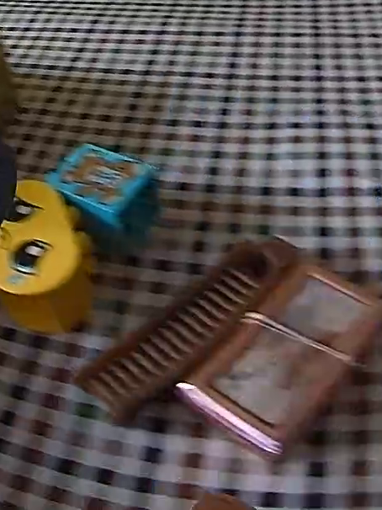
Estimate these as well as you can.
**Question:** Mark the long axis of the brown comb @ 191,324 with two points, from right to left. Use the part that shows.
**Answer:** 283,236 and 94,404

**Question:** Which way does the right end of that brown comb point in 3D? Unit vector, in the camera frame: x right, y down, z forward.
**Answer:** (0.69, -0.62, 0.39)

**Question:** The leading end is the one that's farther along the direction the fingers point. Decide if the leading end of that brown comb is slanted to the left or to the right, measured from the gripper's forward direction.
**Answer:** right

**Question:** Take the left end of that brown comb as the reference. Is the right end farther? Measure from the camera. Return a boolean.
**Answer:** true

